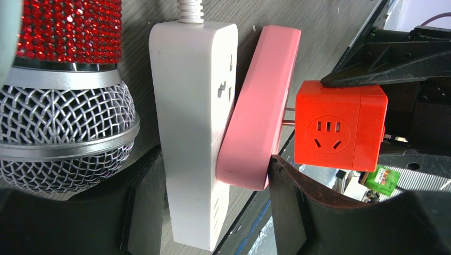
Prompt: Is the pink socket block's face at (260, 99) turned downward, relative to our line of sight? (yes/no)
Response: no

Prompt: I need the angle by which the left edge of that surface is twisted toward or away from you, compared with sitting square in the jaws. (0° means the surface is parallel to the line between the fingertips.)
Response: away by 5°

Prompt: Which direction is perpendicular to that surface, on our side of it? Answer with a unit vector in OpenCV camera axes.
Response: x=-0.08, y=-0.44, z=-0.89

